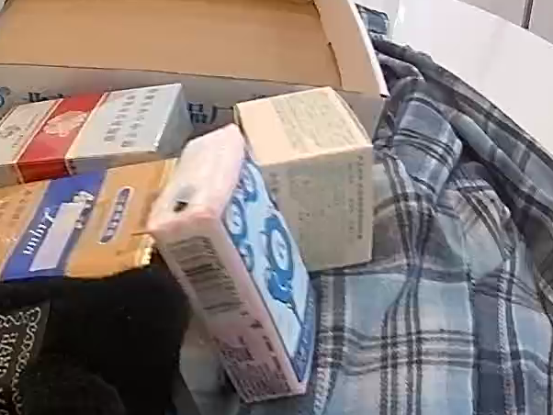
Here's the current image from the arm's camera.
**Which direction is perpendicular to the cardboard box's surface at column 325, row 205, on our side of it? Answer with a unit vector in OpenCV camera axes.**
(0.22, 0.56, -0.80)

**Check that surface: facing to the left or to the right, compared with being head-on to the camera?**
Right

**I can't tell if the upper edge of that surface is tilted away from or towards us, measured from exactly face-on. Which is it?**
Towards

